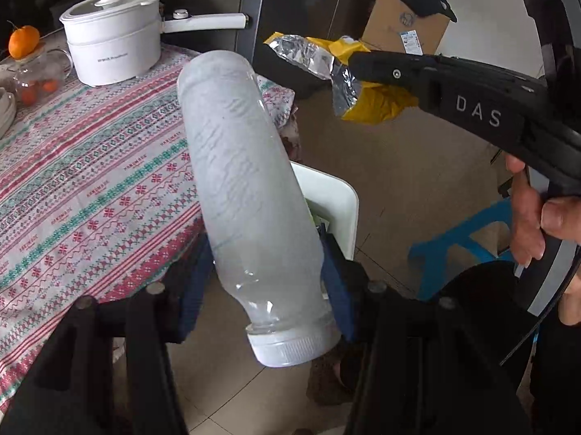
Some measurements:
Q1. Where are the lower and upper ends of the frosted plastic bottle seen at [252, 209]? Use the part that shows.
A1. [304, 363] and [206, 52]

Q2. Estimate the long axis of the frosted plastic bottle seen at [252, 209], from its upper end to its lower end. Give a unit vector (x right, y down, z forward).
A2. (0.32, 0.94, -0.13)

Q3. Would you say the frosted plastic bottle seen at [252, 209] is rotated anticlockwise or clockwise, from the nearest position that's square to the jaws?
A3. Anticlockwise

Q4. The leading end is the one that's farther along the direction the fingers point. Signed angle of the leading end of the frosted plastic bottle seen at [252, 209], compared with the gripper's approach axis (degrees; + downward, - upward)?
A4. -56

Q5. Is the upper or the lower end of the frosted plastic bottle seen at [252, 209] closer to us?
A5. Lower

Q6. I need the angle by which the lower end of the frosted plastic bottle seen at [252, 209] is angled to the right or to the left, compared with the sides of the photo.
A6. 17 deg right

